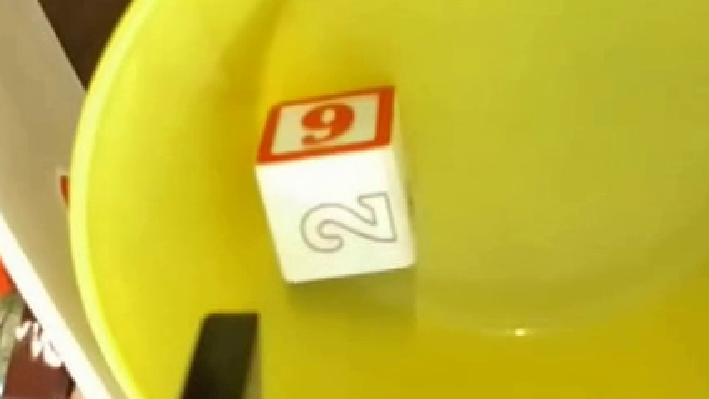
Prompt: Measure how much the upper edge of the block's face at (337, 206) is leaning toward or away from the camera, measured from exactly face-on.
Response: 30 deg toward

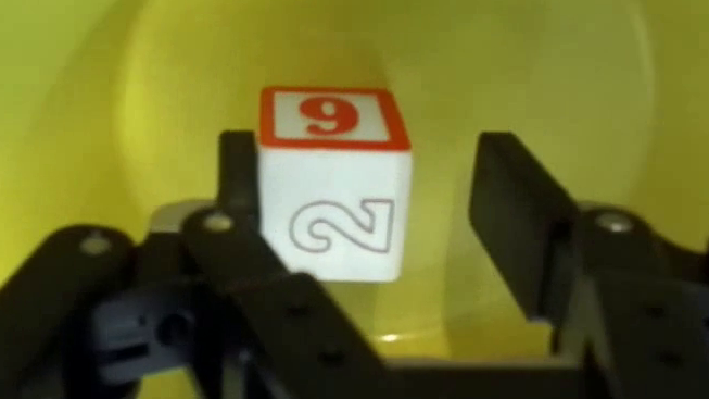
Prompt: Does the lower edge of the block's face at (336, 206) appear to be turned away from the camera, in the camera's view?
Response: Yep

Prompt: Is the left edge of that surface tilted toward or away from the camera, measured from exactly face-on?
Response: Toward

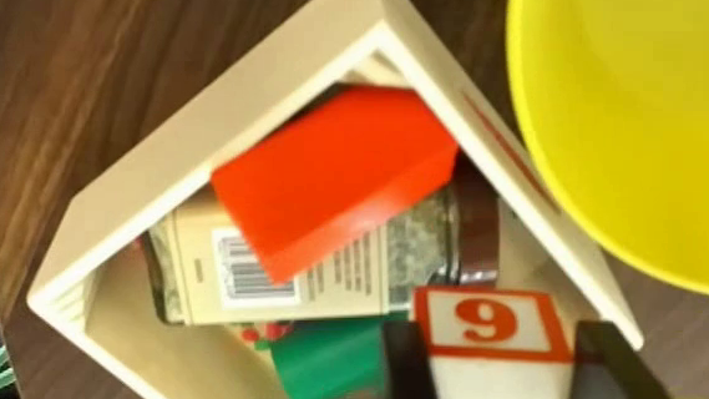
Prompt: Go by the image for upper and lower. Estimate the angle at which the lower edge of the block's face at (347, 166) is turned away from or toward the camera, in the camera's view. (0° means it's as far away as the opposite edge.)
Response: 8 deg toward

